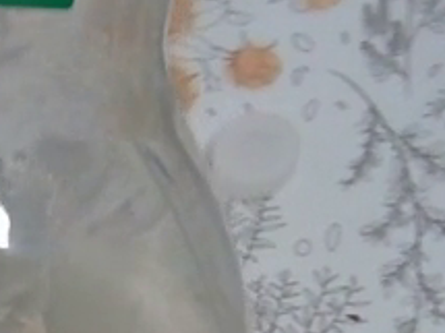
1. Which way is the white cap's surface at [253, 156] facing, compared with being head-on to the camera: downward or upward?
up
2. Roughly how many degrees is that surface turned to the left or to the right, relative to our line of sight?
5° right
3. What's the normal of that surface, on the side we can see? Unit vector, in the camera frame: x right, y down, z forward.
[0.05, -0.48, -0.87]
